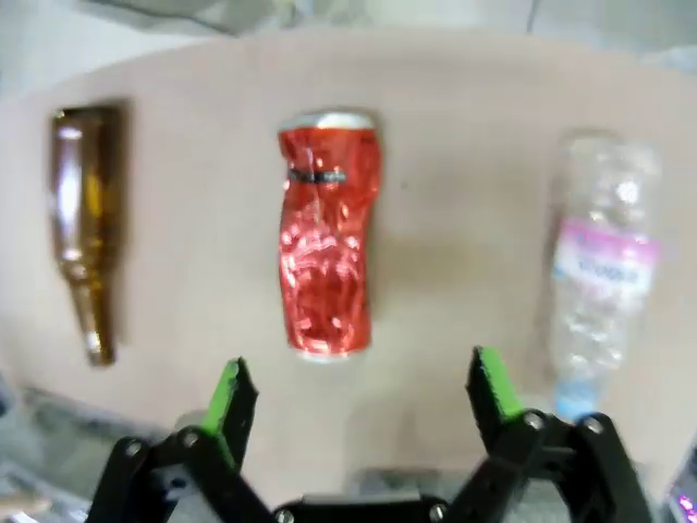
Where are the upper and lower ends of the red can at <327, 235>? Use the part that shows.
<329, 111> and <326, 360>
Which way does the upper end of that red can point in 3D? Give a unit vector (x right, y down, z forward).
x=0.02, y=-0.97, z=-0.24
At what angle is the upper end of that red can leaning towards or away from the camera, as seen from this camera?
towards the camera by 11 deg
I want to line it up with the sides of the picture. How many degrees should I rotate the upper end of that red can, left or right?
turn it left by 1 deg
